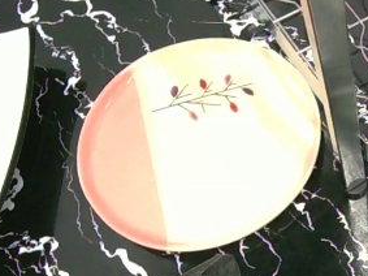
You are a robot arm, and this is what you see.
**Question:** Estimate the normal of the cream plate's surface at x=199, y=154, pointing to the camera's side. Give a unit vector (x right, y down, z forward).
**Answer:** x=-0.32, y=-0.48, z=-0.82

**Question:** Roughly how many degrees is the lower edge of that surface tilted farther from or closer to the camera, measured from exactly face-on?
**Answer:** Closer to the camera by 28°.

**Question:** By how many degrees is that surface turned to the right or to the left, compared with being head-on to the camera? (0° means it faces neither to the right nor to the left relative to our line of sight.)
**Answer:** To the left by 20°.

